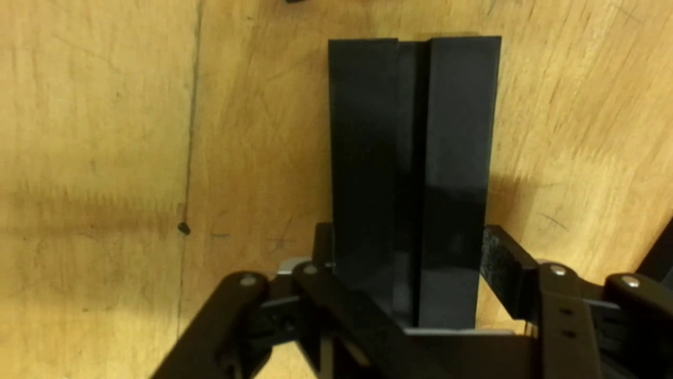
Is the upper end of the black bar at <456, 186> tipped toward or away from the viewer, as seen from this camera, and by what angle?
Toward the viewer by 14°.
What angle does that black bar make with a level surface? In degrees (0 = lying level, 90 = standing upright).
3°.
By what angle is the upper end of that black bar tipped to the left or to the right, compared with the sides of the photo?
To the right by 5°.
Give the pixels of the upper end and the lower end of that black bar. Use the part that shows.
<468, 37> and <444, 330>
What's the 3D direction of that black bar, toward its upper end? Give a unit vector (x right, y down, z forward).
(0.01, -0.97, -0.23)
